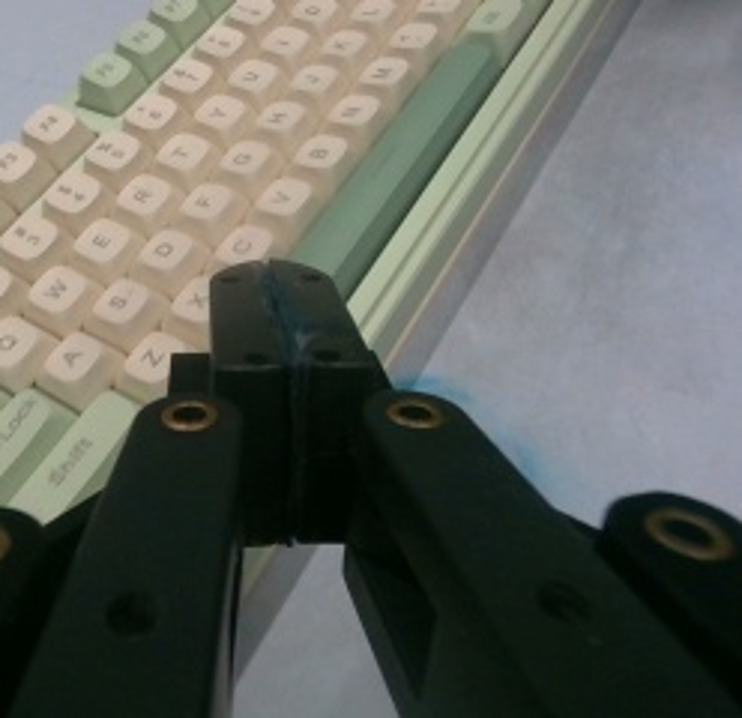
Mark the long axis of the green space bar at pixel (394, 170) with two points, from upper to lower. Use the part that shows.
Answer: (483, 46) and (317, 277)
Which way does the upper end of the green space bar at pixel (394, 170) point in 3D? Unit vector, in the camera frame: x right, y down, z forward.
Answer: [0.47, -0.75, 0.47]
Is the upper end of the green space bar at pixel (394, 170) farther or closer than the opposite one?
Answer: farther
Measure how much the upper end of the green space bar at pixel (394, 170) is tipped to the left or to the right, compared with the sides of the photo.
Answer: to the right by 36 degrees
